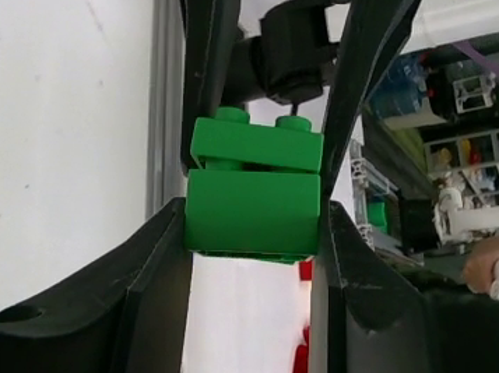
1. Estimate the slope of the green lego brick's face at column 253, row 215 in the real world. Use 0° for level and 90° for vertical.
62 degrees
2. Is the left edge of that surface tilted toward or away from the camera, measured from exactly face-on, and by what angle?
0 degrees
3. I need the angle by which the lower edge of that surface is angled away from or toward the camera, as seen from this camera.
4 degrees toward
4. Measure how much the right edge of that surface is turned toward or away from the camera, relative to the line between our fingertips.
1 degree away
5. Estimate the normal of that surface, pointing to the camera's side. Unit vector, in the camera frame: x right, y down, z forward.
(-0.02, -0.13, -0.99)
